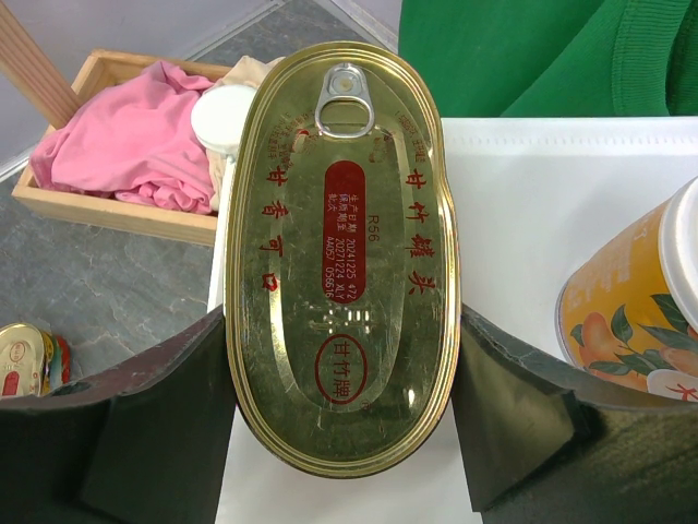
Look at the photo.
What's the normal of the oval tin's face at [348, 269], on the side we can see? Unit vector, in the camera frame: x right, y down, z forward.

(0.03, -0.35, -0.94)

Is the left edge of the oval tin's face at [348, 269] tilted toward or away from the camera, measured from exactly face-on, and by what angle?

toward the camera by 2°

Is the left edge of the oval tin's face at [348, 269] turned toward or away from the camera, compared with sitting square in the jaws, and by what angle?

toward the camera by 1°

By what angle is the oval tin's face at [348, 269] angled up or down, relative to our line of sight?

up by 20°

